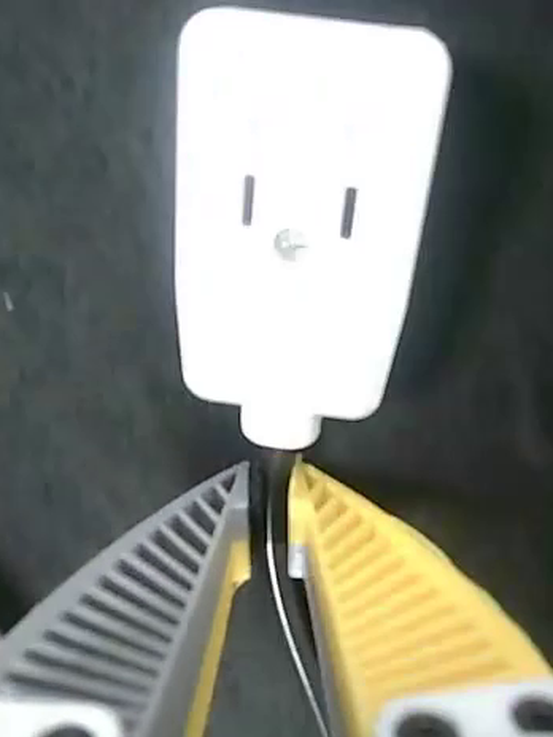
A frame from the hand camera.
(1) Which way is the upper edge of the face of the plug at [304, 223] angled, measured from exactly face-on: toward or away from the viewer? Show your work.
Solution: Normal (right, down, forward): x=-0.11, y=0.39, z=-0.92
Result: Toward.
